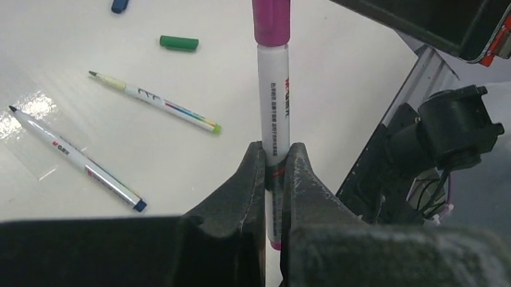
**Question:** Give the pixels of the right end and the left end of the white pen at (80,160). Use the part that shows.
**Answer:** (144,208) and (9,106)

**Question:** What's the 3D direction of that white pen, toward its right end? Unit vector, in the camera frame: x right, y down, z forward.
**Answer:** (0.77, 0.63, 0.14)

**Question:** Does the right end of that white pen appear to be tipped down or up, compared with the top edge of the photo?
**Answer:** Down.

